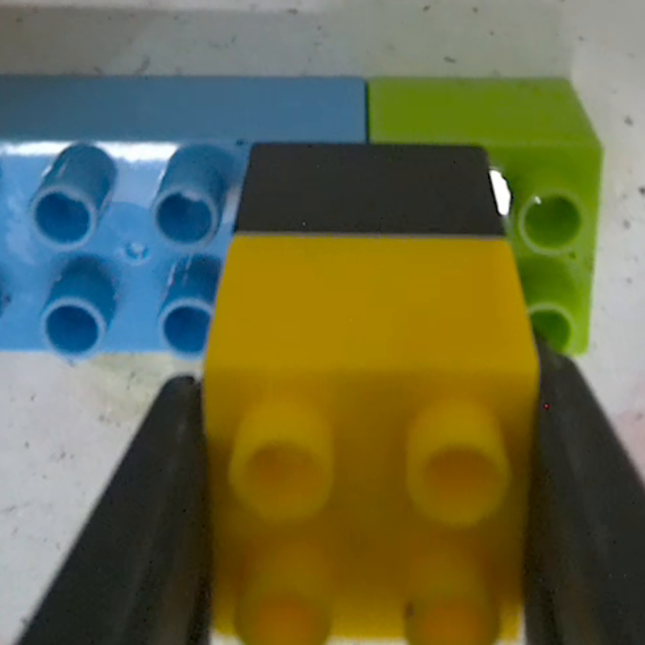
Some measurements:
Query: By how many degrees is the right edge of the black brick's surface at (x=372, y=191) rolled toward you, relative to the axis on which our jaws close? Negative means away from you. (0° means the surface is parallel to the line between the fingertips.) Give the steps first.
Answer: Normal (right, down, forward): [0.01, -0.71, -0.70]
Line between the fingertips: [1.00, 0.02, -0.03]
Result: -1
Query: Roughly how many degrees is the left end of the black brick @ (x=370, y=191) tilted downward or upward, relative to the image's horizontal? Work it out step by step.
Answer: Ends: left (x=237, y=186); right (x=504, y=196)
Result: Up by 2°
